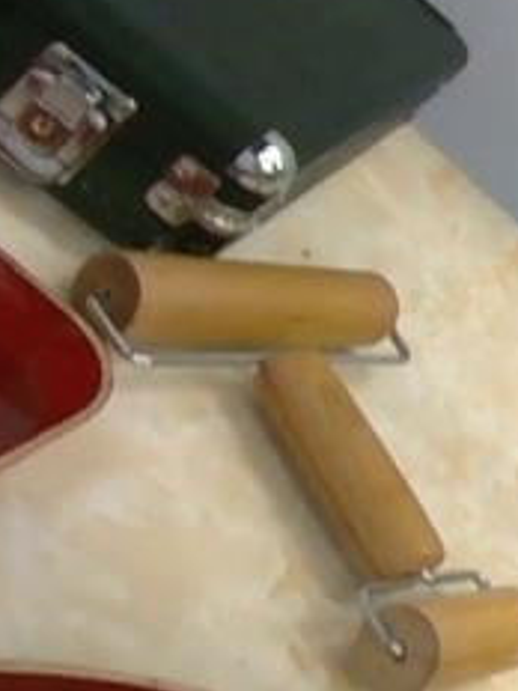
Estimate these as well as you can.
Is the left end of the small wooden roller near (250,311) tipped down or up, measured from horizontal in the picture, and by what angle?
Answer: 2° up
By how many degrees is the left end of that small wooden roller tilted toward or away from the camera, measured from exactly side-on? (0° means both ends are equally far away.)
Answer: 40° toward
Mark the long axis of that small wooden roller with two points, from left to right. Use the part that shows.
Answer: (70,306) and (409,317)
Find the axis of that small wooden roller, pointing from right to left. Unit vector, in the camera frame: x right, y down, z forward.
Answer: (-0.76, -0.01, -0.64)
